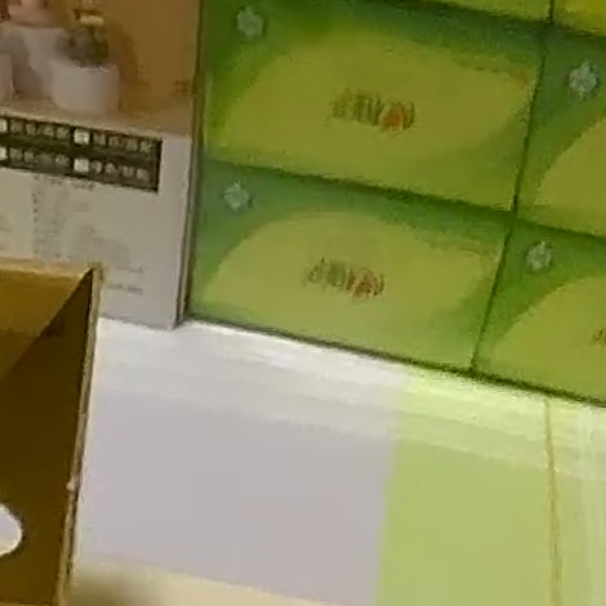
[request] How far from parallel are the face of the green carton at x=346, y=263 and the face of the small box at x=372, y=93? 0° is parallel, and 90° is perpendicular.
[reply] 2 deg
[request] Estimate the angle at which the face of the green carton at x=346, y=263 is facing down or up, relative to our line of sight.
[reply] Down by 30 deg
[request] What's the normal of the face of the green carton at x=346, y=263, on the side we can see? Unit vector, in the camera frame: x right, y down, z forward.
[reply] [-0.07, 0.53, -0.84]
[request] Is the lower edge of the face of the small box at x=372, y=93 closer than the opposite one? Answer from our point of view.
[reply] Nope
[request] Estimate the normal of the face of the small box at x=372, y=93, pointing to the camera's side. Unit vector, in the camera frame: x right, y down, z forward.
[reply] [-0.07, 0.56, -0.83]
